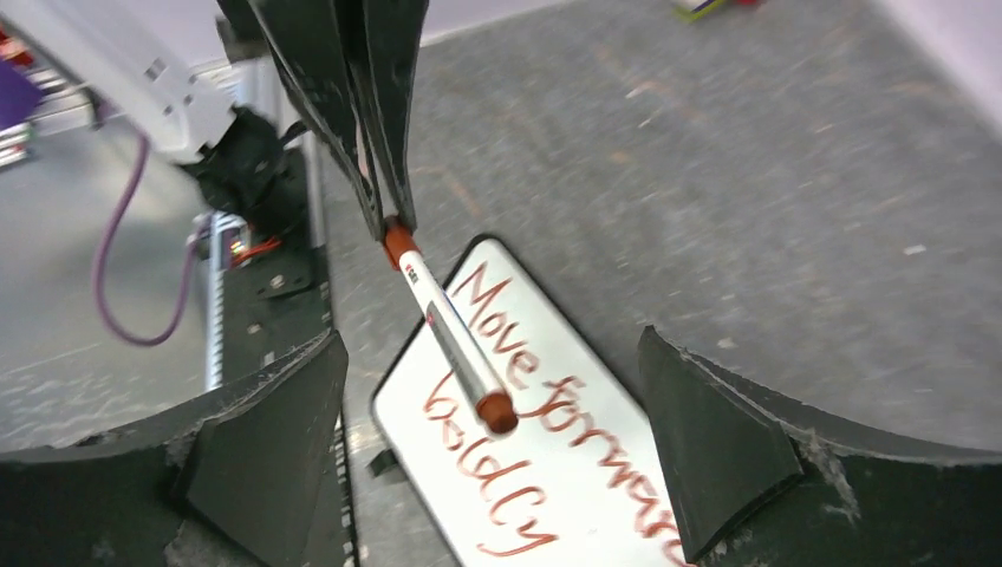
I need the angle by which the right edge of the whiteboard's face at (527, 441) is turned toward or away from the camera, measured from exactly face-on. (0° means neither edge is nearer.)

38° toward the camera

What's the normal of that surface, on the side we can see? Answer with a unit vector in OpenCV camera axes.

x=-0.63, y=0.05, z=-0.77

